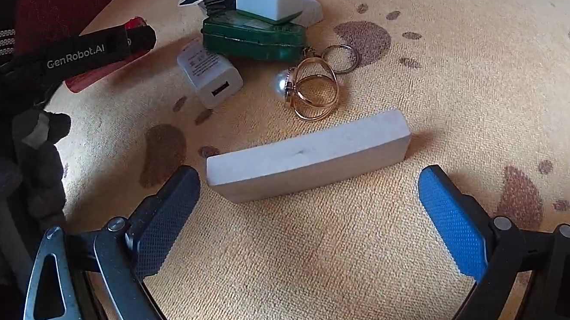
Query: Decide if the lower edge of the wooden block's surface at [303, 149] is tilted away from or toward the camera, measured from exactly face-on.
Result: toward the camera
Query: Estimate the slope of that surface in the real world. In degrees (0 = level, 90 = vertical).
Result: 1°
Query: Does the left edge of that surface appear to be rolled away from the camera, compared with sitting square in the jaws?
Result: yes
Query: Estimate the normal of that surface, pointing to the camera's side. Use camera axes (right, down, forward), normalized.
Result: [-0.22, -0.35, -0.91]
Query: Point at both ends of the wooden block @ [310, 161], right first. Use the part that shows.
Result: [410, 131] and [208, 185]
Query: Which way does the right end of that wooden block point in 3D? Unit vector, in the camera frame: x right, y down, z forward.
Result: [0.96, -0.25, -0.14]
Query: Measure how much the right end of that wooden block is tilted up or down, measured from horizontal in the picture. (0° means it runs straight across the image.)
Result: up by 15°
